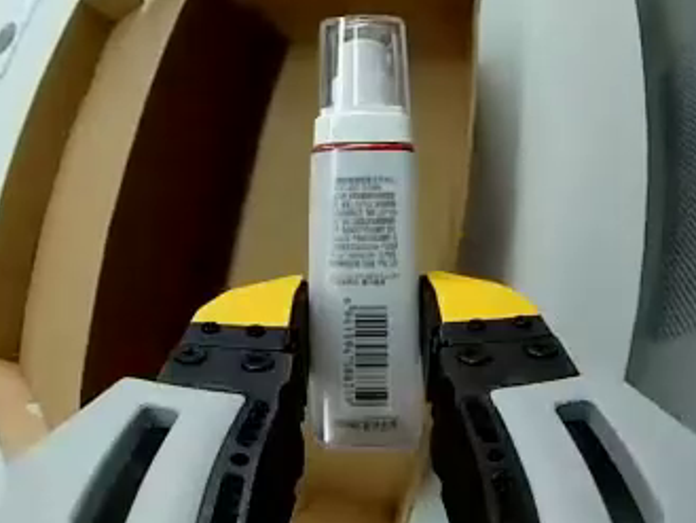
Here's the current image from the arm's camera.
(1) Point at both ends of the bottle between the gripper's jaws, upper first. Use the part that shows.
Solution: (359, 15) and (368, 449)
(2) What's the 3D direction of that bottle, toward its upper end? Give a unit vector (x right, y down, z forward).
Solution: x=-0.01, y=-1.00, z=0.07
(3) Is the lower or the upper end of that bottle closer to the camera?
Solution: the lower end
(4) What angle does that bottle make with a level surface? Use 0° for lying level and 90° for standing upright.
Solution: 1°
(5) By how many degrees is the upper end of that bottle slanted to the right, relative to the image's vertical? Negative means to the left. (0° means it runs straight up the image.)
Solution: -1
